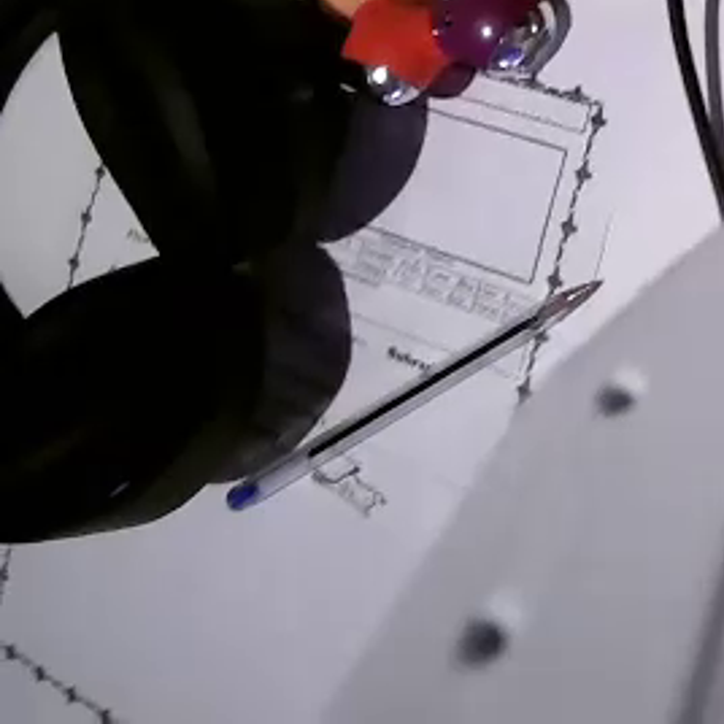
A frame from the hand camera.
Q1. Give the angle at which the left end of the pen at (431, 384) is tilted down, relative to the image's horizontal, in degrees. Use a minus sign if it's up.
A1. 31

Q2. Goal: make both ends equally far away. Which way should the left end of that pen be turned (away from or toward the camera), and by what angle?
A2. turn it toward the camera by 42°

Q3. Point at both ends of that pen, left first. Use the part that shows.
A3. (229, 505) and (601, 282)

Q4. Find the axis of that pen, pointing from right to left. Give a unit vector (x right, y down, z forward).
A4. x=-0.62, y=0.38, z=0.68

